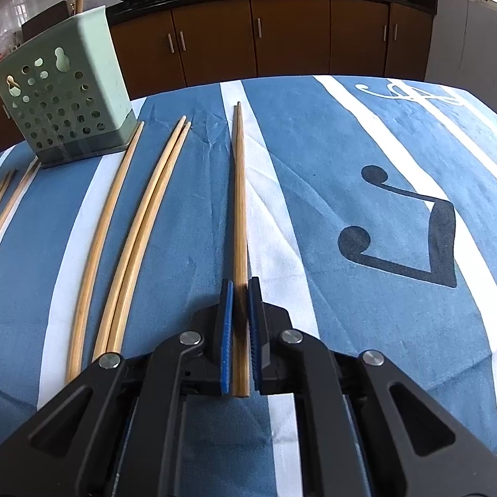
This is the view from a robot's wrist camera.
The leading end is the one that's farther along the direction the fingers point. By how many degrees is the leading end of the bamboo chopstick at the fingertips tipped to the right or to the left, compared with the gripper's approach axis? 0 degrees
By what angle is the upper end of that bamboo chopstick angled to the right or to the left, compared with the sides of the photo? 0 degrees
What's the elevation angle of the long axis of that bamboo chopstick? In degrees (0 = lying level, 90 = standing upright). 0 degrees
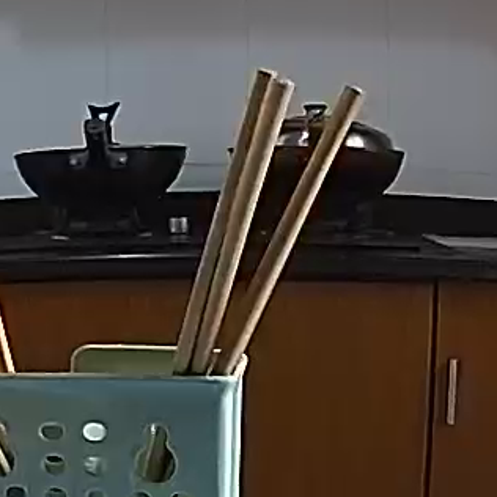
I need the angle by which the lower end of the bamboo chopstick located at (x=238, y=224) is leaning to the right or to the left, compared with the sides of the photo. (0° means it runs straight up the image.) left by 15 degrees
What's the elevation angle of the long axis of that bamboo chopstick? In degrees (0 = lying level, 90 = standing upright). 66 degrees
